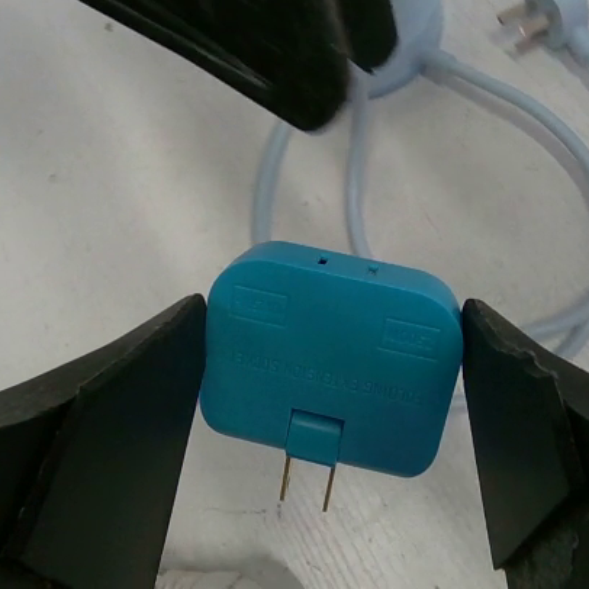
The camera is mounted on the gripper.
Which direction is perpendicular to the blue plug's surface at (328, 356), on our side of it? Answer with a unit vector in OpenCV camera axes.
[-0.24, 0.34, -0.91]

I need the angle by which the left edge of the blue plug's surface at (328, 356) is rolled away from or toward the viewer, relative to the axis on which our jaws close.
7 deg away

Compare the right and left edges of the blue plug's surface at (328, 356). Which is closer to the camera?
right

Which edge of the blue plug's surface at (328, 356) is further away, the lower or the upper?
lower

